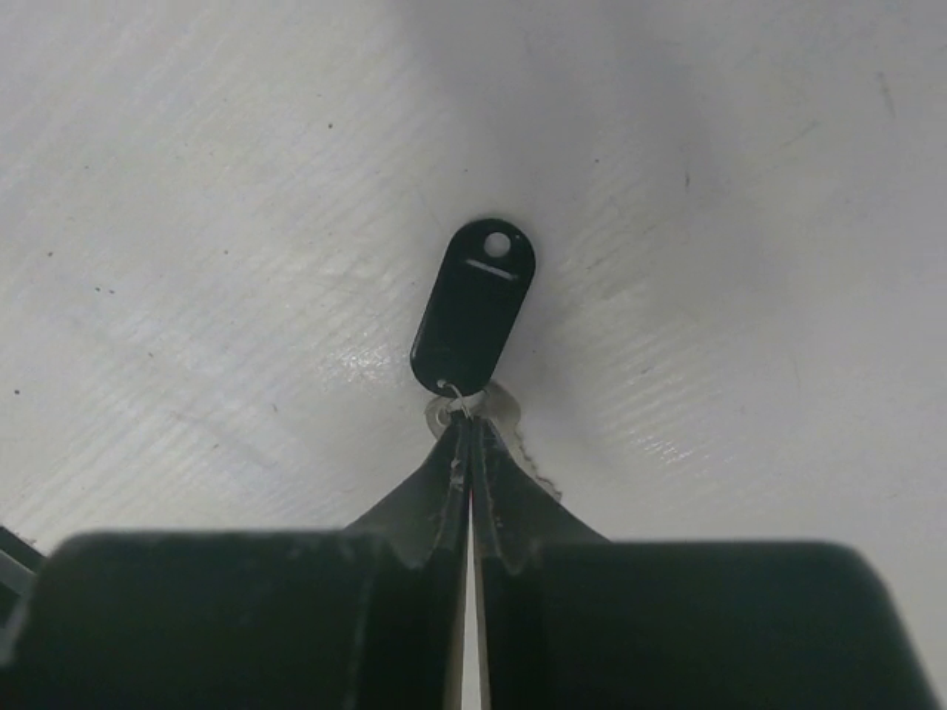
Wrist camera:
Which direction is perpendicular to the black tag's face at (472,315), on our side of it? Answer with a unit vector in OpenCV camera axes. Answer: x=-0.03, y=0.40, z=-0.92
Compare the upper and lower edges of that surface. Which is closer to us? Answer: Upper
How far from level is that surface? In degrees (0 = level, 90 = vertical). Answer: 2 degrees
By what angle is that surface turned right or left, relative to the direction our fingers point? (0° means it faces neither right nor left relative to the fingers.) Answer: 1 degree left
